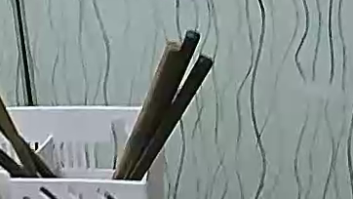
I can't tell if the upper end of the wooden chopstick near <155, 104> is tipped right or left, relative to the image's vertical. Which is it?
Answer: Right
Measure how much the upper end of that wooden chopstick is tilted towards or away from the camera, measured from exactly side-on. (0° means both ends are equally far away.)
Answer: Towards by 35 deg
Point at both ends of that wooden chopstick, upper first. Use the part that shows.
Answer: <190, 28> and <118, 179>
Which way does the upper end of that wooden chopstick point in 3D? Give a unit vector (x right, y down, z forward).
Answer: x=0.38, y=-0.74, z=-0.55
